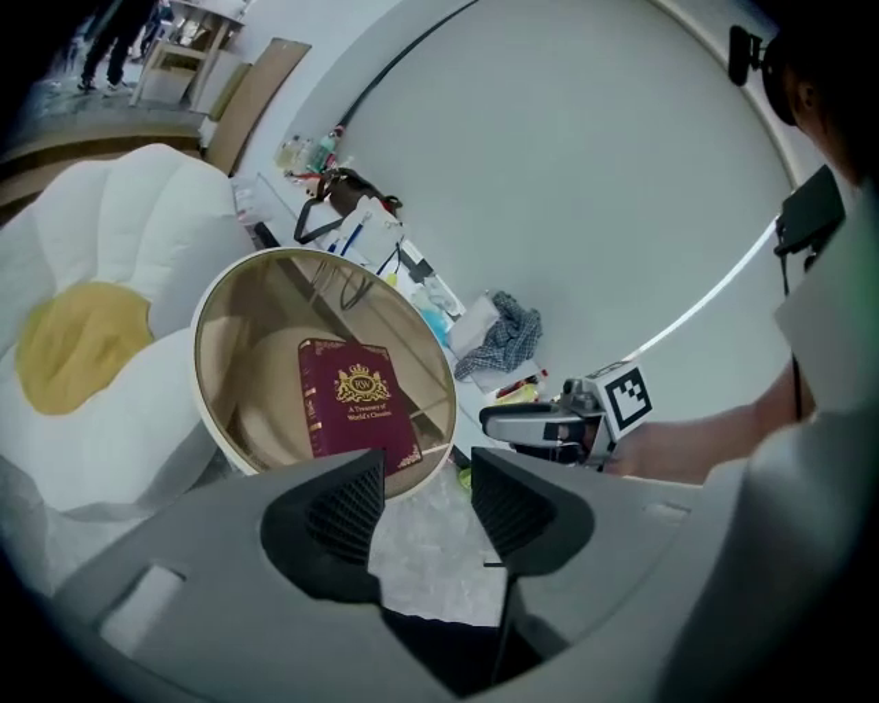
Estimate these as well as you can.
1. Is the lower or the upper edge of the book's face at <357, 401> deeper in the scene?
the upper edge
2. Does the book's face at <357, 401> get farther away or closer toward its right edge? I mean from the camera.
farther away
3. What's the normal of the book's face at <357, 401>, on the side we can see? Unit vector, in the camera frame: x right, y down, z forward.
[0.67, -0.44, -0.59]
